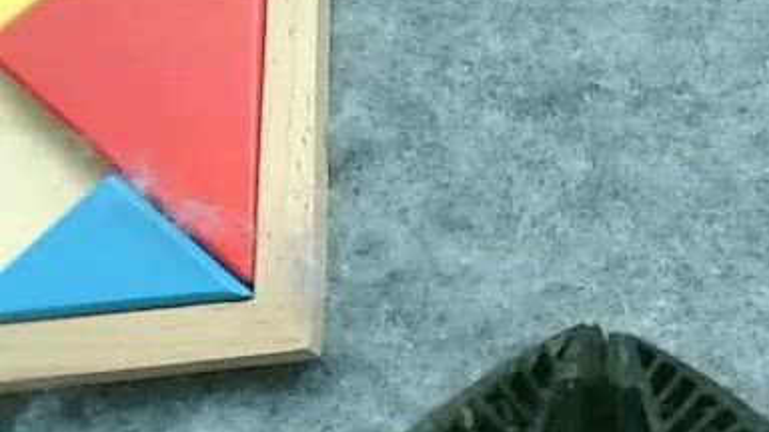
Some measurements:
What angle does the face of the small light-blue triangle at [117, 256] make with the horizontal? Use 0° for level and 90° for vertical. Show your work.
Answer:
Normal (right, down, forward): (-0.21, -0.35, -0.91)
Up: (-0.21, -0.35, -0.91)
Result: 0 degrees
